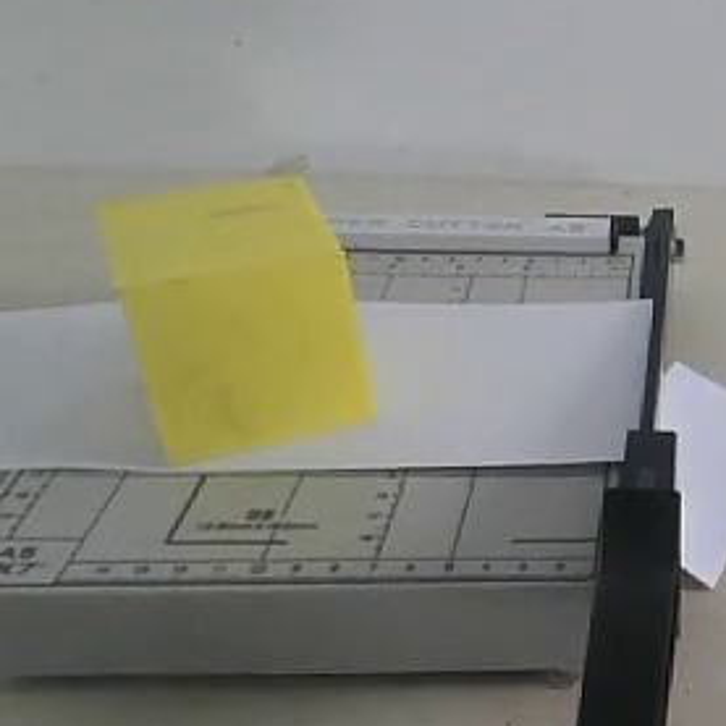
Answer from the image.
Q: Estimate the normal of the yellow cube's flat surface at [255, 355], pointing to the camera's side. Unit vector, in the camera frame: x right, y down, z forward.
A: [0.24, 0.47, -0.85]
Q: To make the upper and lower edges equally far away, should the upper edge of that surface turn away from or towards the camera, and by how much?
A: Turn it away from the camera by 29 deg
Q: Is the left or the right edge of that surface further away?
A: Right
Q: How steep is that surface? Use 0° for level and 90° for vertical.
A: 89 deg
